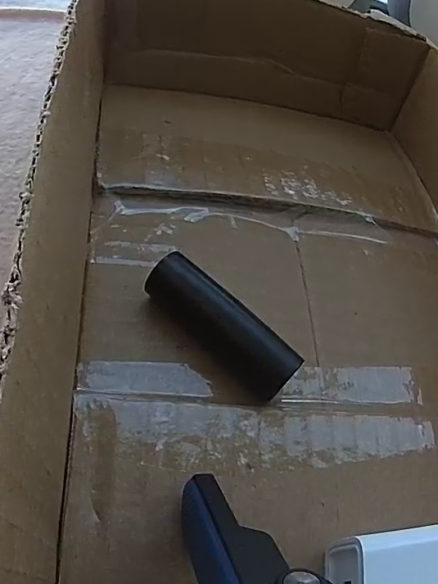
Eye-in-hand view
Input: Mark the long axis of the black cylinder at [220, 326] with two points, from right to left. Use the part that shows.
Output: [285, 386] and [152, 267]
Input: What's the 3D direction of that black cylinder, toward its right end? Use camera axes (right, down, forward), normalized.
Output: [0.74, 0.62, -0.25]
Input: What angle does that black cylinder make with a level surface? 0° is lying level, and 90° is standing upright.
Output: 0°
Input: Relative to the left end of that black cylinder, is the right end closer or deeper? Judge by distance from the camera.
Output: Closer
